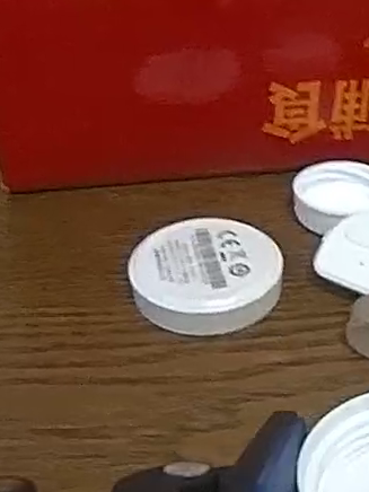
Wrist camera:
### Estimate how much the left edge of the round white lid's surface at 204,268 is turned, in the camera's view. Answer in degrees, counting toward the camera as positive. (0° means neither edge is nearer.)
-5

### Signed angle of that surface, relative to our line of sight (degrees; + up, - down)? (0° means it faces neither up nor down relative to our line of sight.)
52

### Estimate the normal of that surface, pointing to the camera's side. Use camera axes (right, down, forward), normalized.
(-0.07, -0.80, -0.59)

